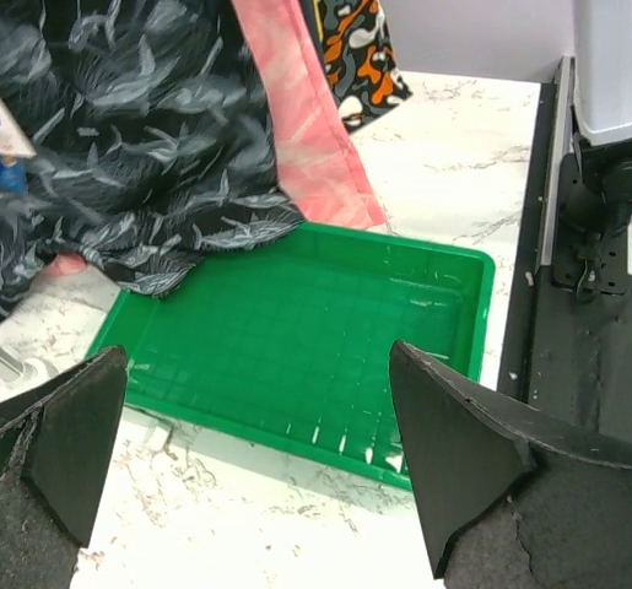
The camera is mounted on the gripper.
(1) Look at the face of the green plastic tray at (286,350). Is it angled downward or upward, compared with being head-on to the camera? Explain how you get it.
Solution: Normal (right, down, forward): x=-0.07, y=-0.52, z=-0.85
Result: upward
